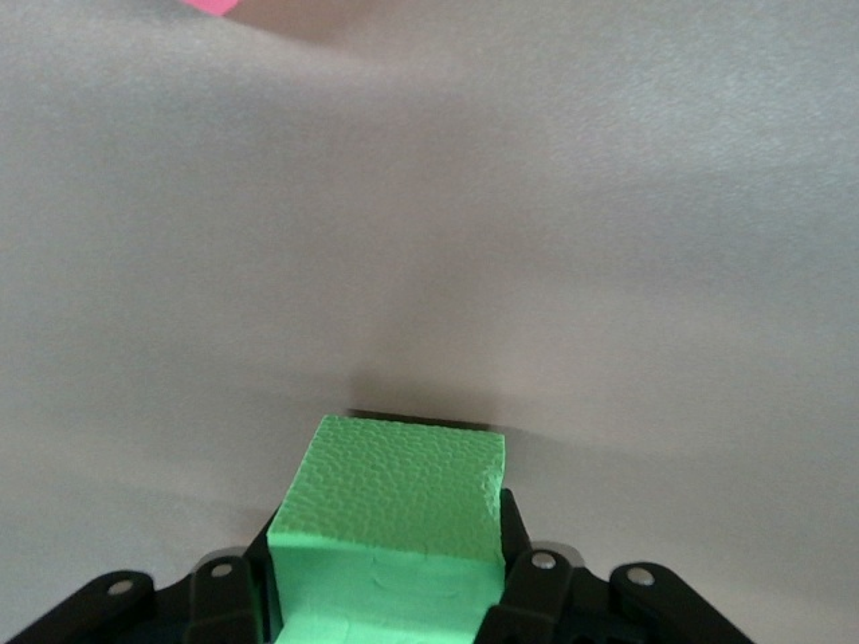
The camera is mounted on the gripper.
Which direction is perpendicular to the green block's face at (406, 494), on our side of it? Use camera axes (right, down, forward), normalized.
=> [0.09, -0.93, -0.36]
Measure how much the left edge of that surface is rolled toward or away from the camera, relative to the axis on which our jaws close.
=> 6° toward
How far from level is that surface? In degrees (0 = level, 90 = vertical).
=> 90°
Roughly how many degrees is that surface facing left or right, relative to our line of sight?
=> 6° right
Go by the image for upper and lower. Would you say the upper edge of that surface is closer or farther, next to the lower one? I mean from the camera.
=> farther
